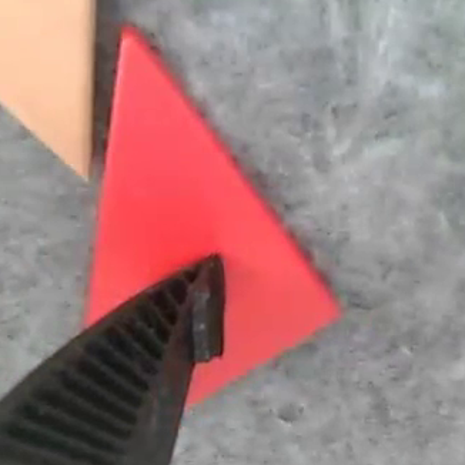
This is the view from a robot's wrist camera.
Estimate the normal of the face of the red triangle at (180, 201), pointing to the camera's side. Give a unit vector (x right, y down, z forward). [0.07, 0.53, -0.84]
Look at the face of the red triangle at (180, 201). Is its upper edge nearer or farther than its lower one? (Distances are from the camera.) Nearer
